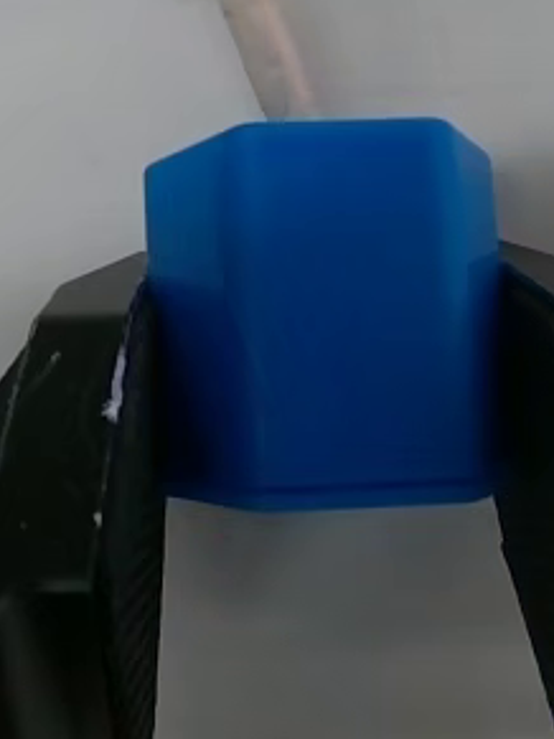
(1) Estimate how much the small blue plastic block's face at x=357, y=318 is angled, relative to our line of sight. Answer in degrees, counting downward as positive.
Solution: 2
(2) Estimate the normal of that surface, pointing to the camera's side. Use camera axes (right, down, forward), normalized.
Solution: [0.06, 0.09, -0.99]
